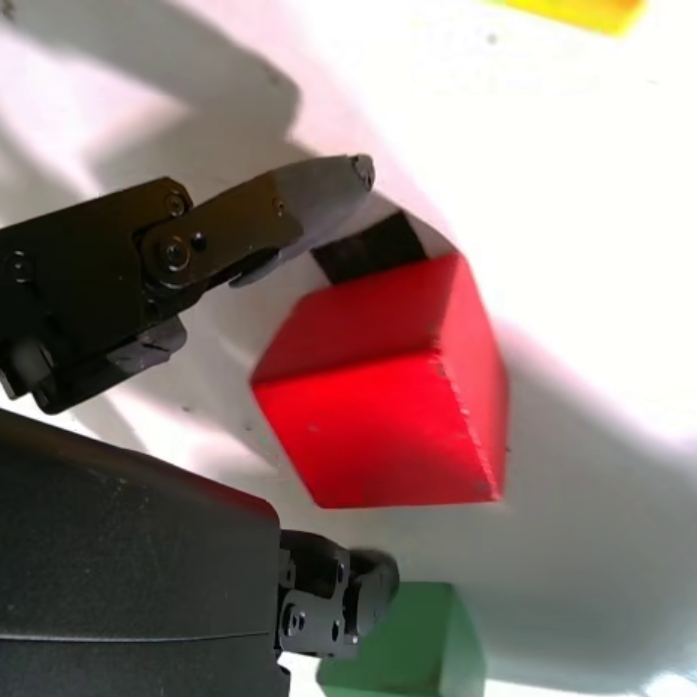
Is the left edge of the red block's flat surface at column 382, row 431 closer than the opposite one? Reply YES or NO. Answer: NO
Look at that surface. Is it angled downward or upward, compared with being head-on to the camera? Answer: downward
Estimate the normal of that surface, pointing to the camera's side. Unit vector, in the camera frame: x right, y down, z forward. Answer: [-0.22, 0.56, -0.80]
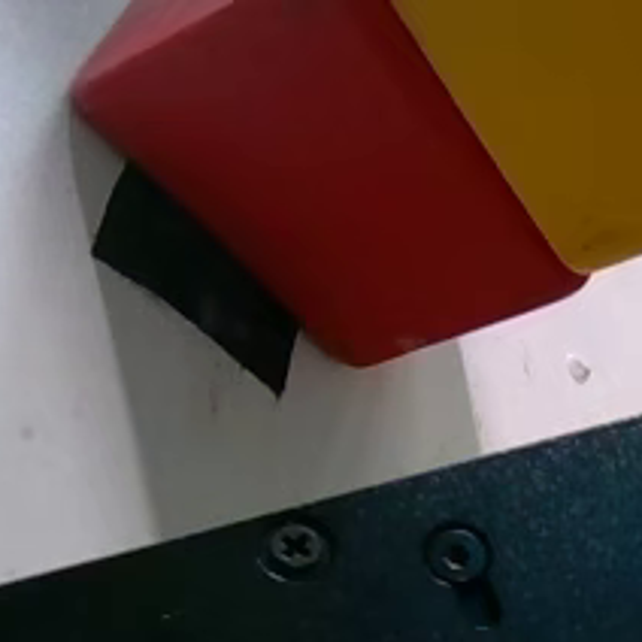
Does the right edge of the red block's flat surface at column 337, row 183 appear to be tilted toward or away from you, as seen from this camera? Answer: toward me
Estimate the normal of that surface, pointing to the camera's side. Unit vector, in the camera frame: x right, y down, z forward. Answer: [-0.36, 0.63, -0.69]
